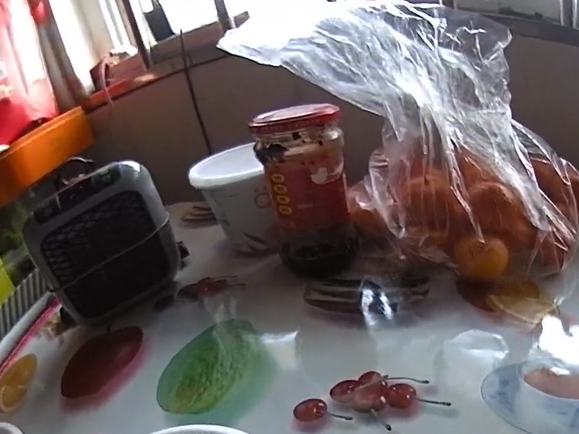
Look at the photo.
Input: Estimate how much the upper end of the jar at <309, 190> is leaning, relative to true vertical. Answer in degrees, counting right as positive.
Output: 1
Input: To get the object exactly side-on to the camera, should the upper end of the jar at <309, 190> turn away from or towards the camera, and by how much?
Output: Turn it 21° away from the camera.
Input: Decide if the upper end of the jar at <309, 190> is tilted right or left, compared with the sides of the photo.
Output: Left.
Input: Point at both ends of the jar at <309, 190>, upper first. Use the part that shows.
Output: <292, 107> and <326, 276>
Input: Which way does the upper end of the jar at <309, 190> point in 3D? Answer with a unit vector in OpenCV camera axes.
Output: x=-0.21, y=-0.90, z=-0.39
